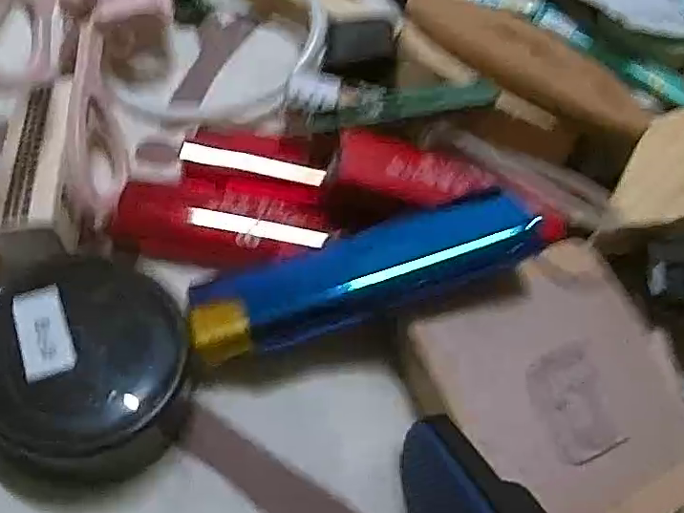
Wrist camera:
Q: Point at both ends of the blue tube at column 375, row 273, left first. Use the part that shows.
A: column 190, row 336 and column 555, row 204
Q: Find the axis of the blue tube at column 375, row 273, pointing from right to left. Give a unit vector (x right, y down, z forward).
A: (-0.93, 0.32, -0.21)
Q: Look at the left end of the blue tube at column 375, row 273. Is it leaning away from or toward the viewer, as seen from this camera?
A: Toward the viewer.
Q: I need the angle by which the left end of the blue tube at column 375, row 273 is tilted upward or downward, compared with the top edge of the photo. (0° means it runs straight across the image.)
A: 20° downward.
